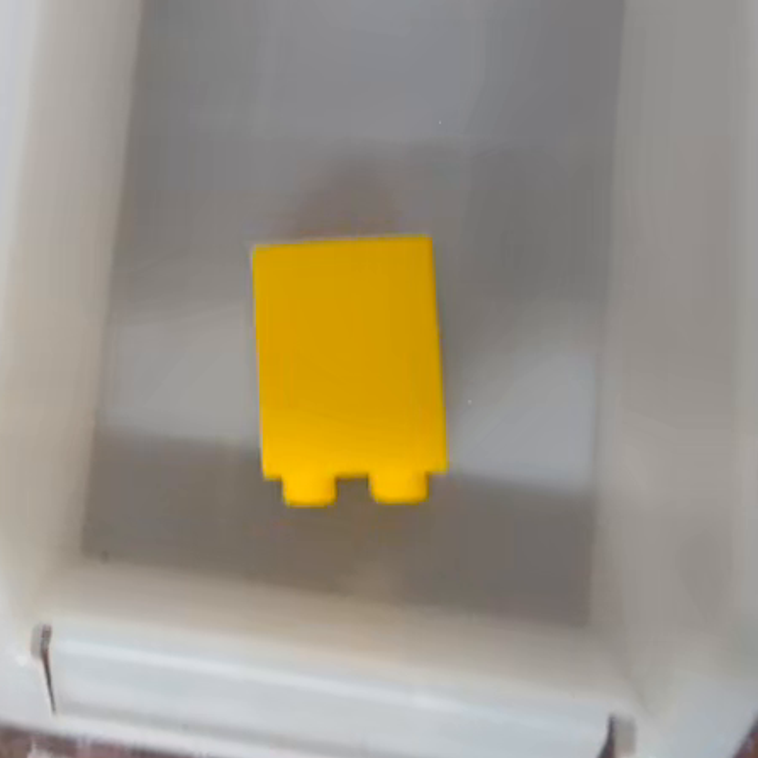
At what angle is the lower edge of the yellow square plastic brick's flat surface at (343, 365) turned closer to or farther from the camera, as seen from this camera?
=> 2° closer
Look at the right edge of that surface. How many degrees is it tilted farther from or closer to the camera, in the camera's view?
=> 0°
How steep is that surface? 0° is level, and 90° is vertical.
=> 1°
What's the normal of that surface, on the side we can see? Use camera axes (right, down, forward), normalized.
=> [0.03, -0.03, -1.00]
